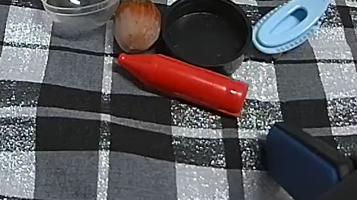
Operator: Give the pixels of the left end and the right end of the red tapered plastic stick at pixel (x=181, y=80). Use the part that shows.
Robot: (x=118, y=57) and (x=243, y=103)
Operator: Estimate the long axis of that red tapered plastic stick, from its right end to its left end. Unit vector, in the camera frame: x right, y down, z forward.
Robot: (-0.93, -0.35, 0.07)
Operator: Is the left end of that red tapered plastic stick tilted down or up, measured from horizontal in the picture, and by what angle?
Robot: 20° up
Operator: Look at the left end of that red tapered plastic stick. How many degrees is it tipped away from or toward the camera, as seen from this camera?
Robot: 5° away from the camera
